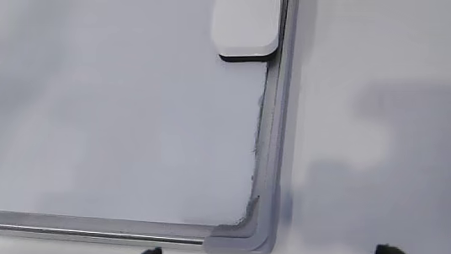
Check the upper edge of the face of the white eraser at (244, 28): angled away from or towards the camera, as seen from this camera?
away from the camera
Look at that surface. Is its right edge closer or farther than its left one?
closer
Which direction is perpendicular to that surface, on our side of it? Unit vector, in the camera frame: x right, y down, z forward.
x=-0.20, y=-0.48, z=-0.86
